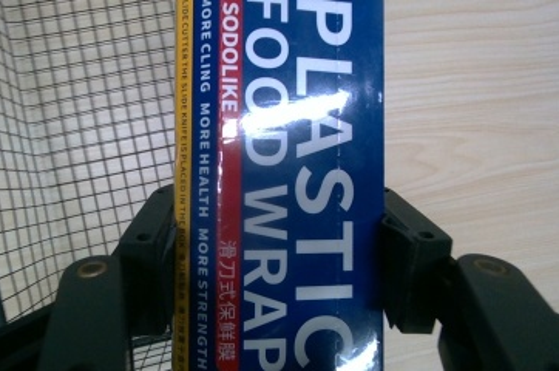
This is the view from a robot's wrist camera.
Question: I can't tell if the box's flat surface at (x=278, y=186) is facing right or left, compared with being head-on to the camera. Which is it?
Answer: Right.

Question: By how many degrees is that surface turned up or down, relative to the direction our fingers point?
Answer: Up by 19 degrees.

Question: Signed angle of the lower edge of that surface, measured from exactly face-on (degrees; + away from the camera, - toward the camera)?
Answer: -1

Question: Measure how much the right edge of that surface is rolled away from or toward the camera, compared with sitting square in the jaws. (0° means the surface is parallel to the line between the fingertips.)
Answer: Away by 6 degrees.

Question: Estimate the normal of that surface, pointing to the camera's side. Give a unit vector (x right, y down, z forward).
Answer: [0.22, -0.02, -0.98]

